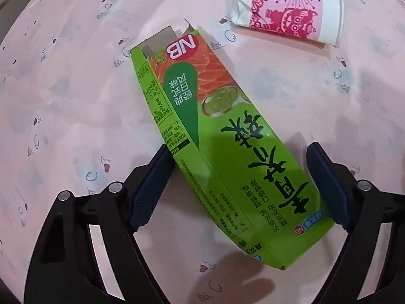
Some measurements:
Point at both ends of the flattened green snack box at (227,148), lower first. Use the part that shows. (305,255) and (159,32)
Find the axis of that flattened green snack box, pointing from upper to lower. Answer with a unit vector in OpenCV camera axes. x=0.50, y=0.85, z=-0.18
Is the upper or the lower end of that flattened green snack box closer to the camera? the lower end
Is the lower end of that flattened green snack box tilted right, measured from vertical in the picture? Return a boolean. true
